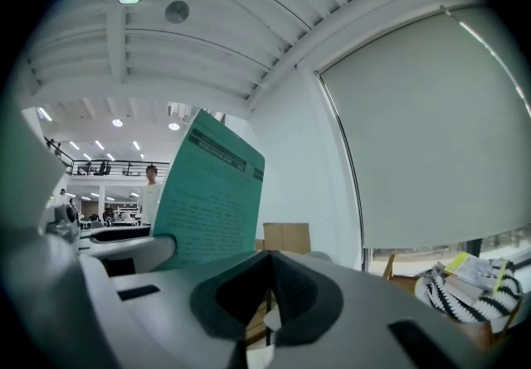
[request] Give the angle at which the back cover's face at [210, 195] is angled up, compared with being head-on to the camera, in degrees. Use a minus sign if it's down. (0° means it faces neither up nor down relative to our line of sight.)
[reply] 3
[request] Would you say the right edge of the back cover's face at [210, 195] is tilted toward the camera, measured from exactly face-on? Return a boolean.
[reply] false
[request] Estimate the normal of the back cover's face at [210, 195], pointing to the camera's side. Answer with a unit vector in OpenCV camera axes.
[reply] x=0.69, y=-0.12, z=-0.71
